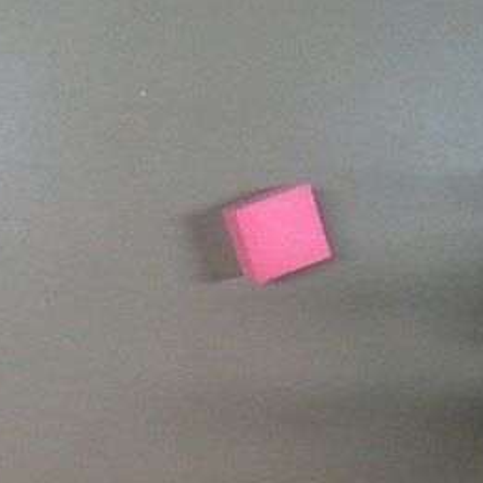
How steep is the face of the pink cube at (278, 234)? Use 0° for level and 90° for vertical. 2°
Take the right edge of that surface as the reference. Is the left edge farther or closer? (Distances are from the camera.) Closer
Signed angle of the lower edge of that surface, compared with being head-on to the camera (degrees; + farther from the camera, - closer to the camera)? 2
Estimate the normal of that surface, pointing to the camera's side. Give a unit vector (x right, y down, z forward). [0.15, 0.04, -0.99]
